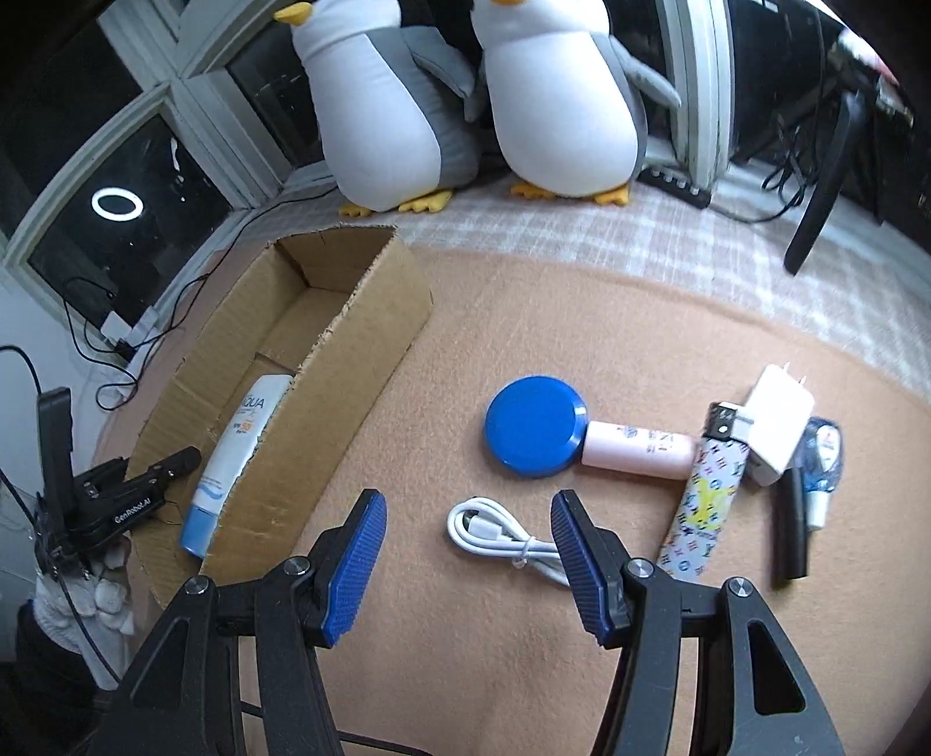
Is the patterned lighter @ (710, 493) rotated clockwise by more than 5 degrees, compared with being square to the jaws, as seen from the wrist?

Yes.

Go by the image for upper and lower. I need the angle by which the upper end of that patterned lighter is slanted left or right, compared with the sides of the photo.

18 degrees right.

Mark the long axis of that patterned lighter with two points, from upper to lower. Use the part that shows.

(734, 404) and (677, 578)

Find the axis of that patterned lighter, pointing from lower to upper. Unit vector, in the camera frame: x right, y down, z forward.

x=0.32, y=-0.94, z=0.10

